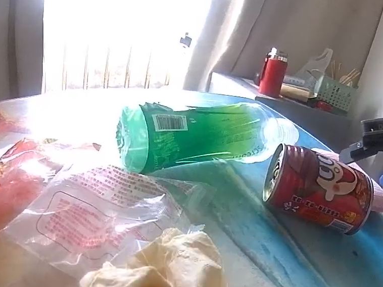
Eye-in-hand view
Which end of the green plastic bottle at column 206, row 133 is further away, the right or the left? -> right
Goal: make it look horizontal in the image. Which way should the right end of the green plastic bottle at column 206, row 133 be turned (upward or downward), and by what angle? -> turn it down by 5°
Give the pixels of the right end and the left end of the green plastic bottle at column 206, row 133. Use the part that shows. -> column 296, row 130 and column 117, row 146
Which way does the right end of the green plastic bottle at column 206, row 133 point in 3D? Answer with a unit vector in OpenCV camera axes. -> [0.80, -0.11, 0.59]
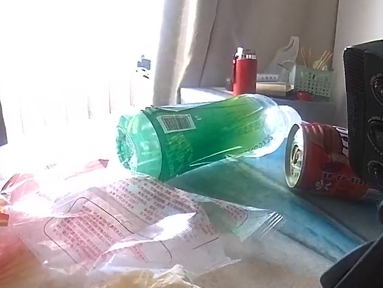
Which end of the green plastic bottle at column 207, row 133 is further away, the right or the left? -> right
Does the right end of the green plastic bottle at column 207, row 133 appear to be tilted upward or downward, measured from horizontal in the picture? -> up
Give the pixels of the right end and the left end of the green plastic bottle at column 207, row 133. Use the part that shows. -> column 298, row 121 and column 117, row 155
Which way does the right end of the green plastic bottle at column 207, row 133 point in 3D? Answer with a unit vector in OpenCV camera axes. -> [0.75, -0.18, 0.63]
